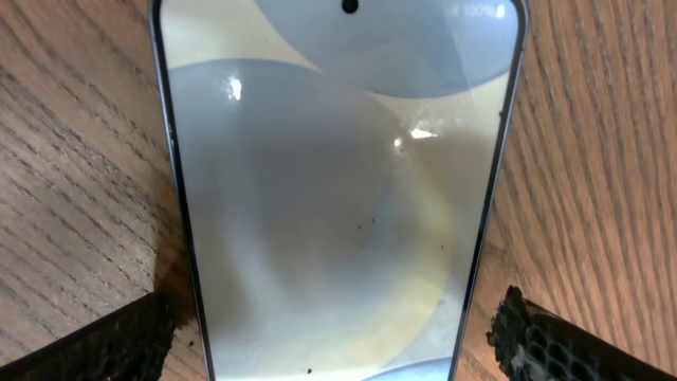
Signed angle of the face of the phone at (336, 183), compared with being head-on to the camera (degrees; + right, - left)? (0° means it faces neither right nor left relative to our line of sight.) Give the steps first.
Normal (right, down, forward): [0.10, 0.39, -0.92]
Result: 6

